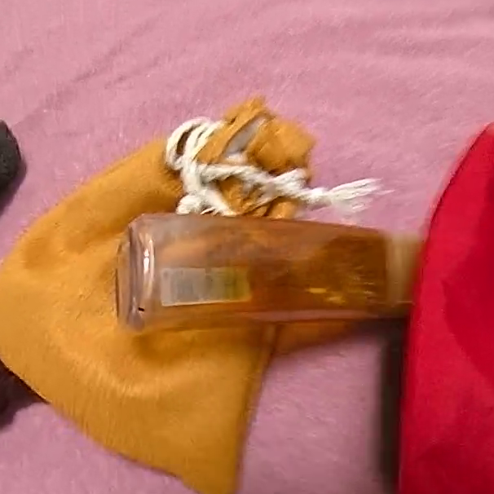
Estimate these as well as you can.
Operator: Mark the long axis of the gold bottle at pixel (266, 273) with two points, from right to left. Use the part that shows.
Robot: (417, 275) and (116, 282)
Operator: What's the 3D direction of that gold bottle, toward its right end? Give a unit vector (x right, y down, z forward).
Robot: [0.96, 0.03, 0.29]
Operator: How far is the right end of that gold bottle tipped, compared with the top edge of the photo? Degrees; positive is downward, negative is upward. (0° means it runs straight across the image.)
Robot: -1
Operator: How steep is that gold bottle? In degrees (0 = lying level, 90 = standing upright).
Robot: 22 degrees
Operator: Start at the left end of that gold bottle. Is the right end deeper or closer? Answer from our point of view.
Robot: Deeper
